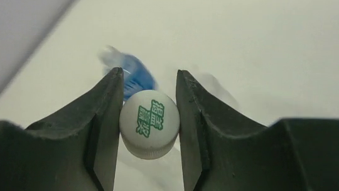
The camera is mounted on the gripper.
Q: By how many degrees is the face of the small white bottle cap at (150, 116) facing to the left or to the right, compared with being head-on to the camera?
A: right by 1 degree
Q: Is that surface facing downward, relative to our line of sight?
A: no
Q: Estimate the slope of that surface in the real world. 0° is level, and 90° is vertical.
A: 23 degrees
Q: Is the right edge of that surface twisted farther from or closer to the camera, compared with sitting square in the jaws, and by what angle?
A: farther by 2 degrees
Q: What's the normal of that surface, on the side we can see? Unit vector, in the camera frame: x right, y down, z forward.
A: (0.08, -0.46, -0.89)
